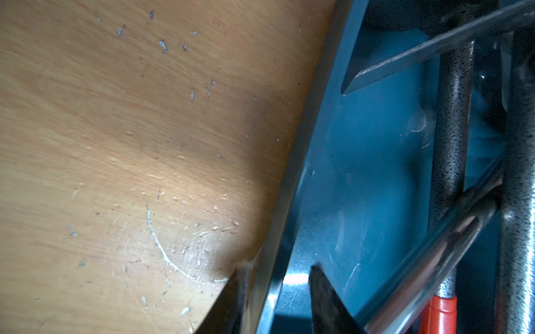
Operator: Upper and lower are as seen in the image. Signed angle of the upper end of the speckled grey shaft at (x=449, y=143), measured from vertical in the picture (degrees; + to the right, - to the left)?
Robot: 6
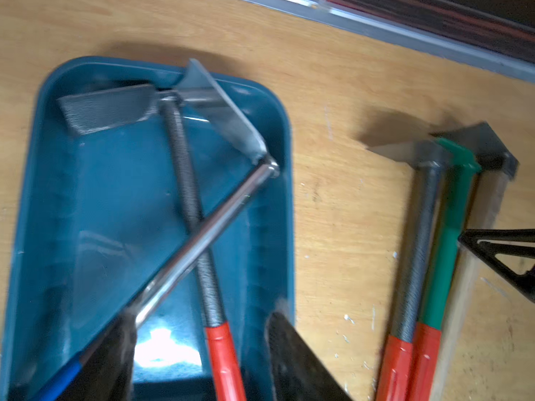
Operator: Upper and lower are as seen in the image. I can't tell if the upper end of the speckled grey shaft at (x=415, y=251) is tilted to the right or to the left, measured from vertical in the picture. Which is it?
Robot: right
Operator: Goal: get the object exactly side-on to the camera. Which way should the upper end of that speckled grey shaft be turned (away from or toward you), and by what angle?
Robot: turn it toward me by 4 deg
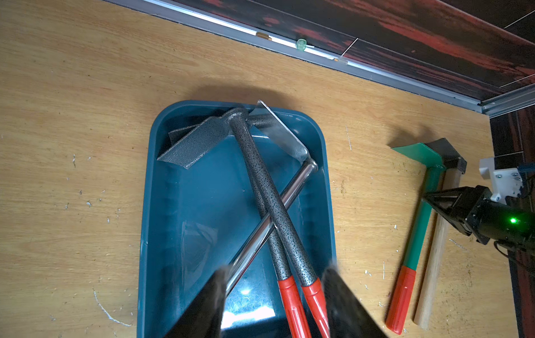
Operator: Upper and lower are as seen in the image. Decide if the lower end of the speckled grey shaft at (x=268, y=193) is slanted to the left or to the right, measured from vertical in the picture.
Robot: right
